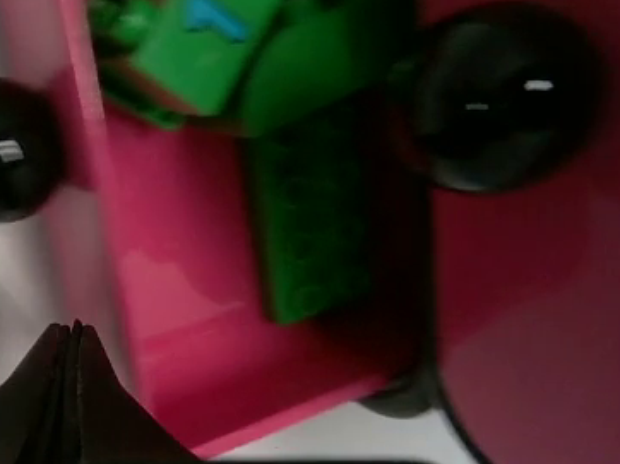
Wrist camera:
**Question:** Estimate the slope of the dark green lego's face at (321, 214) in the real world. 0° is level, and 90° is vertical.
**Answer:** 8°.

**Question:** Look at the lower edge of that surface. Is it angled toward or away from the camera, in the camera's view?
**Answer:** Away.

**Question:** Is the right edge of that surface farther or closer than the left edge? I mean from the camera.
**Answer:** Farther.

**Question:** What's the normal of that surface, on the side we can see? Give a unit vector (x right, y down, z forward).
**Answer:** (0.50, 0.29, -0.82)

